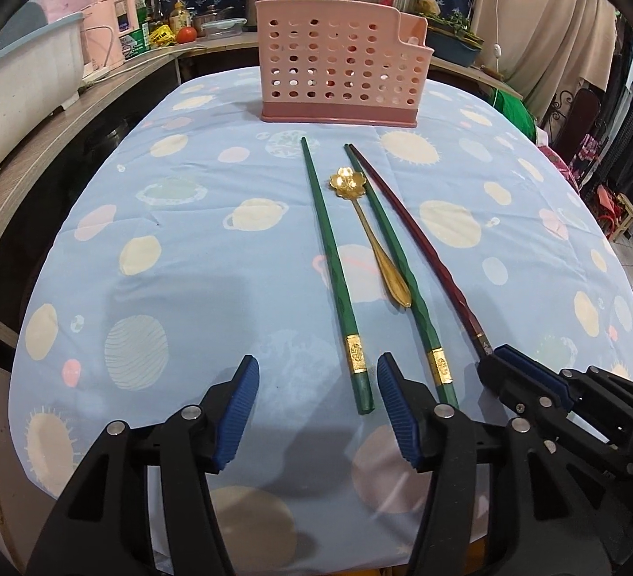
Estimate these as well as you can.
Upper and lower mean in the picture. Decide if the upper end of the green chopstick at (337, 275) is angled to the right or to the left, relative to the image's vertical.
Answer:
left
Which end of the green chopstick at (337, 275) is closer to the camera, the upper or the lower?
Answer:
lower
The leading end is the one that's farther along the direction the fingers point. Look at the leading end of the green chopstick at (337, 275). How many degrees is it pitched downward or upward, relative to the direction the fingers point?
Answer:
44 deg up
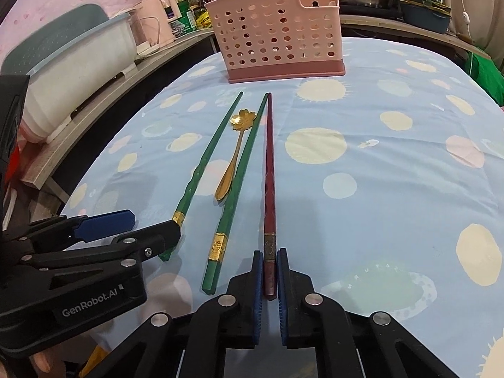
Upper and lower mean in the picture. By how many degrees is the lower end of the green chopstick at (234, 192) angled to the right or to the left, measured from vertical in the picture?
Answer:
17 deg left
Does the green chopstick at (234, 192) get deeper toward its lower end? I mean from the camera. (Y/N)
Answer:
N
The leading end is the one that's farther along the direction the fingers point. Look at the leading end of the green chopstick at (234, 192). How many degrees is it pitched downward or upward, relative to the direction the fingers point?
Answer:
39 deg up
